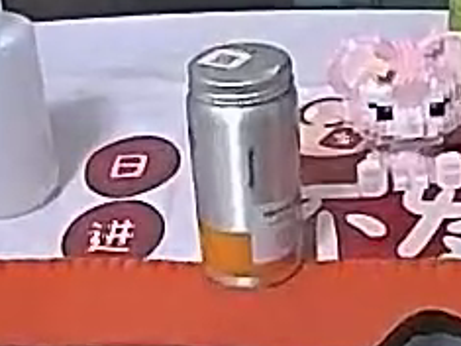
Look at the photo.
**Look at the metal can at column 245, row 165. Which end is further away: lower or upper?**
the lower end

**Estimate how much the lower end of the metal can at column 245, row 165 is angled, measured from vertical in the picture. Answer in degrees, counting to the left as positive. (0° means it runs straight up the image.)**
-4

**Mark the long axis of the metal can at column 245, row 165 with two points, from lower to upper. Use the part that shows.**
column 254, row 287 and column 237, row 44

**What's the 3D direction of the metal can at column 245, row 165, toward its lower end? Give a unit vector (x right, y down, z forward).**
x=0.08, y=0.91, z=0.42

